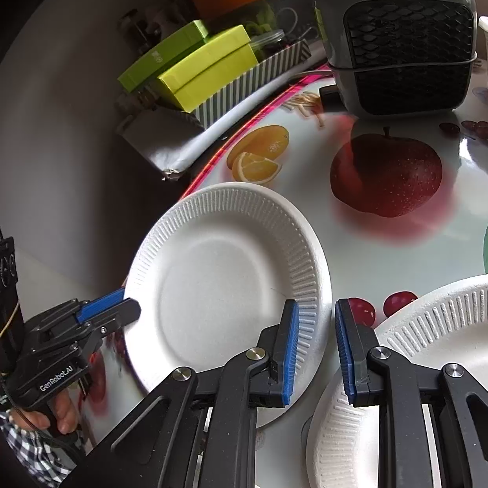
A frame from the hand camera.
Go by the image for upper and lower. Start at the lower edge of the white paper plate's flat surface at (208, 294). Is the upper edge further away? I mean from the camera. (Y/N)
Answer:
Y
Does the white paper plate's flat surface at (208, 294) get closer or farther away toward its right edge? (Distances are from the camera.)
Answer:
closer
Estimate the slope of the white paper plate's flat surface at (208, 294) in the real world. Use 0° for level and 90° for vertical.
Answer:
5°
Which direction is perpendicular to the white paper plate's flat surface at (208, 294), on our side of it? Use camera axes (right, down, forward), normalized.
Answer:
(-0.47, -0.39, -0.79)
